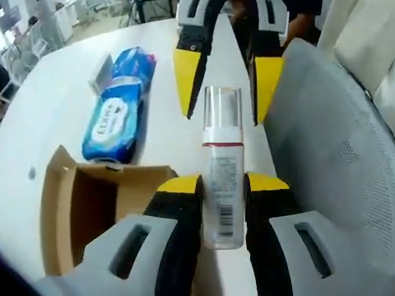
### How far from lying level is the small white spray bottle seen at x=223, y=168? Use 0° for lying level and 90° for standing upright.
19°

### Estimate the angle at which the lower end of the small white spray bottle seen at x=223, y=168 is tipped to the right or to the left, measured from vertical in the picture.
0°

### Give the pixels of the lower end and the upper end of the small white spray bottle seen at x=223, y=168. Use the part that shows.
x=223, y=249 and x=223, y=86

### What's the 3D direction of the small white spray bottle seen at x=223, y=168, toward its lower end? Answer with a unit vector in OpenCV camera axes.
x=-0.04, y=0.99, z=-0.11

